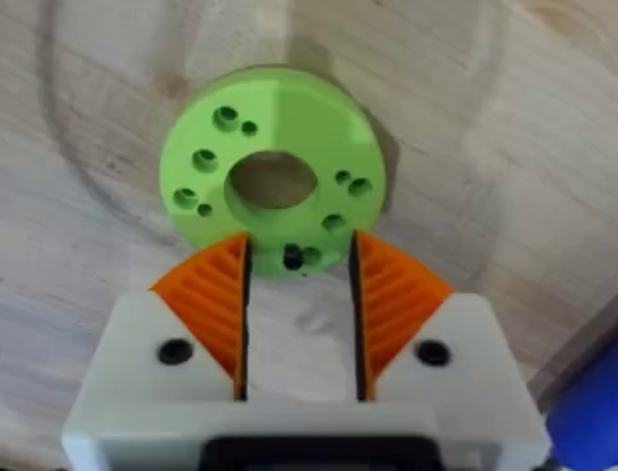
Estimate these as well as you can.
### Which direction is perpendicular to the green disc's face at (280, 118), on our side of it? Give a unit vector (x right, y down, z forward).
x=0.01, y=0.54, z=-0.84

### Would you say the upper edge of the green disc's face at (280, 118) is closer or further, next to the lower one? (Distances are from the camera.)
Closer.

